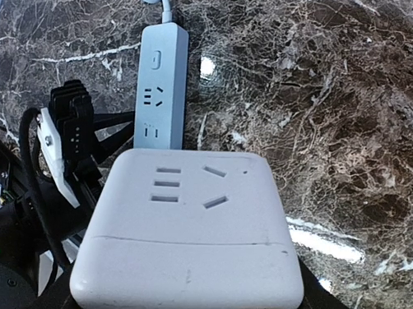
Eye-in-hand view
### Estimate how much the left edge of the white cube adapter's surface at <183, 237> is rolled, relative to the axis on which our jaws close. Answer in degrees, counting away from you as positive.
-1

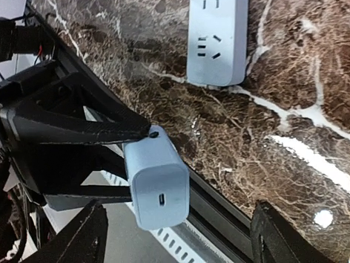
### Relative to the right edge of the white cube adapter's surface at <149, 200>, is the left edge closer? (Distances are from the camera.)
yes

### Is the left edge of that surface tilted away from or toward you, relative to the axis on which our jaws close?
toward

